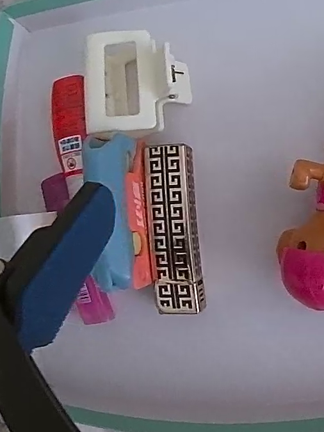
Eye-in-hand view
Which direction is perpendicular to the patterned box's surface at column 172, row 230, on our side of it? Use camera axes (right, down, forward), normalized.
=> [-0.20, 0.02, -0.98]
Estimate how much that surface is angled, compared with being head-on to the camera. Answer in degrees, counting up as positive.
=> -4
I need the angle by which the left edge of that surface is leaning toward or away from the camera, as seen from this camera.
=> Away by 10 degrees
